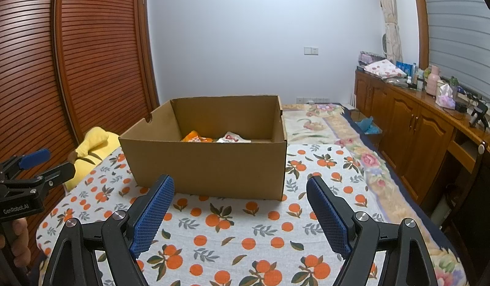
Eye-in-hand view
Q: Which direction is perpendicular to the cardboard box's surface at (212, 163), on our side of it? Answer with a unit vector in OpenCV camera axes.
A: (-0.10, 0.55, -0.83)
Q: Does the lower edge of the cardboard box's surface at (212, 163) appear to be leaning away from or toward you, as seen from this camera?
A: away
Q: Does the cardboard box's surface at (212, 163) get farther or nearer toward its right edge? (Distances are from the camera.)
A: nearer
